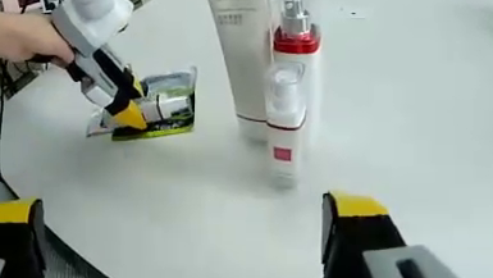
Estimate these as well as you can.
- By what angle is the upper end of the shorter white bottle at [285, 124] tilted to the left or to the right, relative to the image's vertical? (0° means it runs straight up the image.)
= 0°
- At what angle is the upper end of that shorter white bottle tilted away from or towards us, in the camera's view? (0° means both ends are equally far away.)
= 39° towards us
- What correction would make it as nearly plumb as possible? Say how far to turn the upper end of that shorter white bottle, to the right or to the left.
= Turn it 1° to the left
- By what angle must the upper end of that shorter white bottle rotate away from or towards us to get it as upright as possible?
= Turn it 7° towards us
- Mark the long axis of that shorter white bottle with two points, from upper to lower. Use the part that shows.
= [283, 62] and [283, 186]
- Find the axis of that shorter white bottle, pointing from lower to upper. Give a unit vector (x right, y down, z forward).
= [-0.08, -0.77, -0.63]
